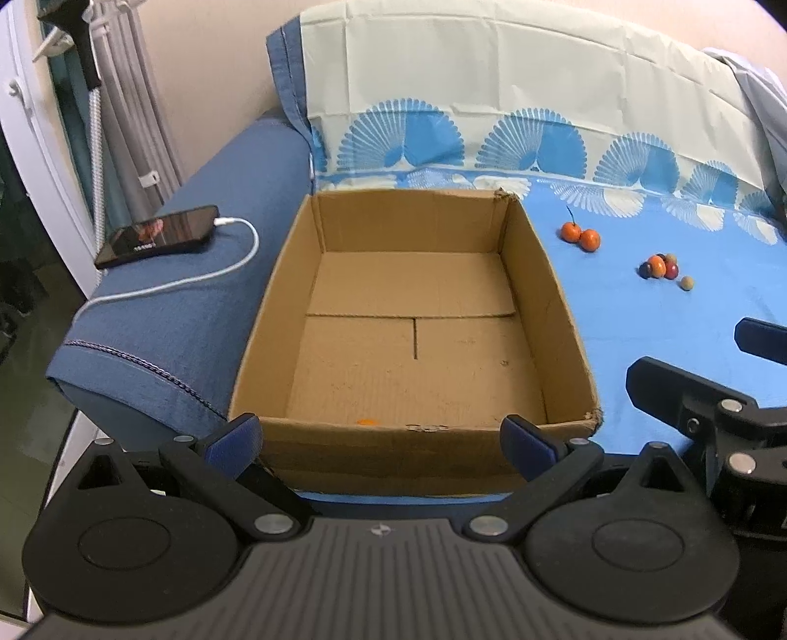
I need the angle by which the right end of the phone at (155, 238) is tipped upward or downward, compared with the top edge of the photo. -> 16° up.
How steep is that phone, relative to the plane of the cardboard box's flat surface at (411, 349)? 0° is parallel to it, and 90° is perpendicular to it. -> 3°.
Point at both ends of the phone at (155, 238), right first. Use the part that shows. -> (220, 222) and (92, 257)
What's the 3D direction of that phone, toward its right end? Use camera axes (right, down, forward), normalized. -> [0.97, -0.17, 0.18]
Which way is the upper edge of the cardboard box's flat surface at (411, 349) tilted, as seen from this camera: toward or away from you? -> Away.
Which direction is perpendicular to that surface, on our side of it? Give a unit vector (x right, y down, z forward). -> [-0.03, -0.67, -0.74]
